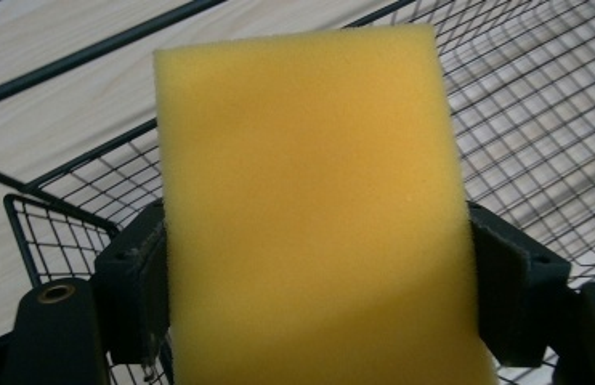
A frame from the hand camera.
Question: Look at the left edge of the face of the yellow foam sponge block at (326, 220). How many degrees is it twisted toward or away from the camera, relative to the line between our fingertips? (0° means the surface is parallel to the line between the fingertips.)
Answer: 2 degrees toward the camera

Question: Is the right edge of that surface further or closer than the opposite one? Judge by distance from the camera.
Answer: further

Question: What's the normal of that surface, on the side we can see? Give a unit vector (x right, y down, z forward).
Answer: x=0.08, y=-0.09, z=-0.99

